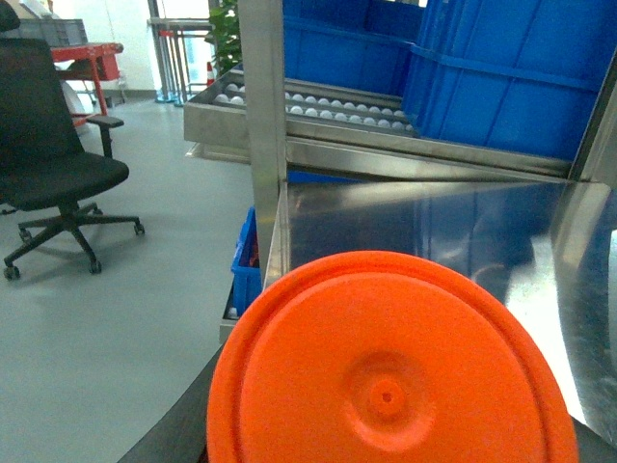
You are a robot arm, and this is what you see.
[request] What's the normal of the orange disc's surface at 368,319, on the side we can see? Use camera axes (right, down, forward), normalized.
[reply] [-0.05, -0.12, -0.99]
